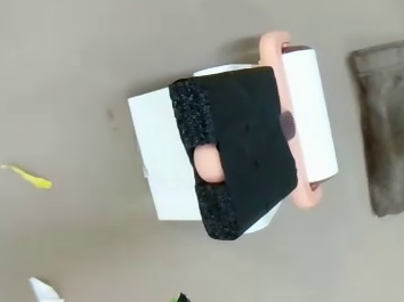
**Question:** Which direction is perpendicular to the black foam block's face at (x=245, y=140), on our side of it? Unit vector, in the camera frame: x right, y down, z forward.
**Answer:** [0.81, -0.12, -0.58]

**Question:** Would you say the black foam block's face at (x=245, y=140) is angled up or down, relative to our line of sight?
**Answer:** Up.

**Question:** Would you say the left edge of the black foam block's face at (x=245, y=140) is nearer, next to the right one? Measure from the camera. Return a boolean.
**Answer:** True

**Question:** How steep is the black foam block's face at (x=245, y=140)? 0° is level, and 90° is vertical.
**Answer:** 46 degrees.

